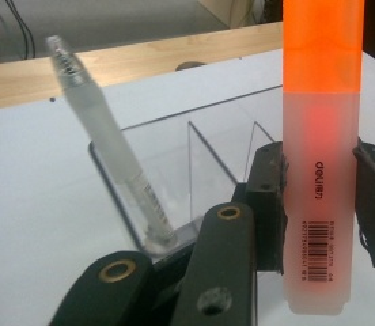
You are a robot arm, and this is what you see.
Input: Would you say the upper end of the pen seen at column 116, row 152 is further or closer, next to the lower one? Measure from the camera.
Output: Closer.
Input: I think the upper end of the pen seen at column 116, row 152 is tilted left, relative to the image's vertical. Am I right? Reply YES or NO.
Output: YES
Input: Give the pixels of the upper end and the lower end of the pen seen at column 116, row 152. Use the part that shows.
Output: column 49, row 37 and column 170, row 247
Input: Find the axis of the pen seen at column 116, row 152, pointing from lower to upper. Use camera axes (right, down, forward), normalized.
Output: (-0.36, -0.84, -0.41)
